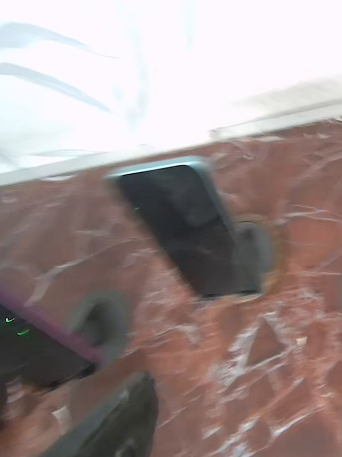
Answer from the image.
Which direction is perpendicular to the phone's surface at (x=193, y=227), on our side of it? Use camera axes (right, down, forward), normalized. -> [-0.29, 0.74, -0.61]
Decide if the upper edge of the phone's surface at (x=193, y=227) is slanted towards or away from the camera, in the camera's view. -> Towards
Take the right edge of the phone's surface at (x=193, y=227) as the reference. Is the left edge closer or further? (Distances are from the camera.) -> Further
